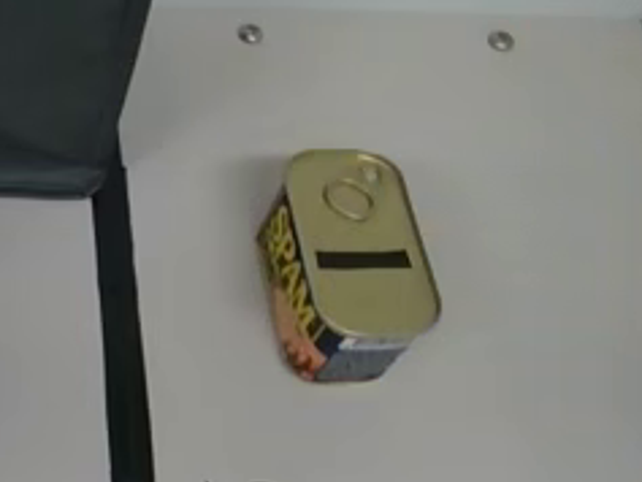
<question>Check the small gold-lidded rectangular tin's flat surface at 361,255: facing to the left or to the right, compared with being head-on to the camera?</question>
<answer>right</answer>
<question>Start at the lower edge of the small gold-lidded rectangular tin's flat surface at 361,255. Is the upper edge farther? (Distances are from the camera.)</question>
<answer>yes</answer>
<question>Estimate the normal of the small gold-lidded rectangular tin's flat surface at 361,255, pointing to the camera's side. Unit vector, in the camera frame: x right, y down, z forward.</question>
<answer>x=0.32, y=-0.58, z=-0.75</answer>
